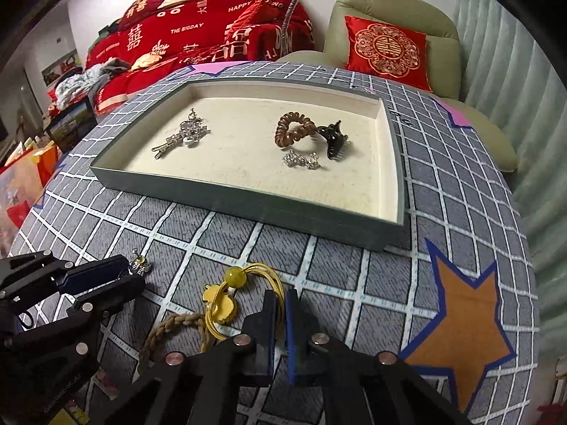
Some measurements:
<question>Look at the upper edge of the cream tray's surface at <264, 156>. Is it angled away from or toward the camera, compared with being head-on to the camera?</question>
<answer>Away from the camera</answer>
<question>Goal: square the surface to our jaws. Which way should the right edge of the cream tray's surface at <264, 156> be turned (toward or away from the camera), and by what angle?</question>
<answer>Turn it away from the camera by 1 degree</answer>
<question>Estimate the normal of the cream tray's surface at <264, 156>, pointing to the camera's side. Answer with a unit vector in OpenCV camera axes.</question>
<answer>x=0.01, y=-0.60, z=-0.80</answer>
